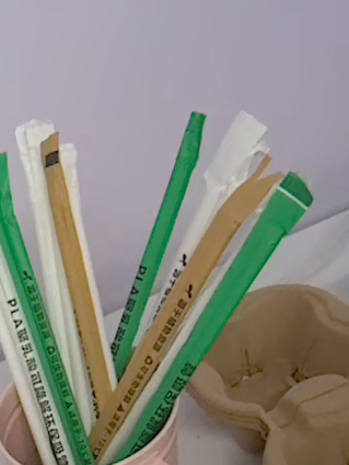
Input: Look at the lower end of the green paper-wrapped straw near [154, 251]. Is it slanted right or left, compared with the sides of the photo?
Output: Left.
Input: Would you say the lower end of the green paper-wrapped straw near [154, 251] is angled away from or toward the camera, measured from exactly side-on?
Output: Away from the camera.
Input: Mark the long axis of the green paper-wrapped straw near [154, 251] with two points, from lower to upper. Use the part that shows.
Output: [112, 373] and [203, 113]
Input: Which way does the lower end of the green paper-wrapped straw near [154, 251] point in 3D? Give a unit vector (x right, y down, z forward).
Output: x=-0.32, y=0.93, z=0.19
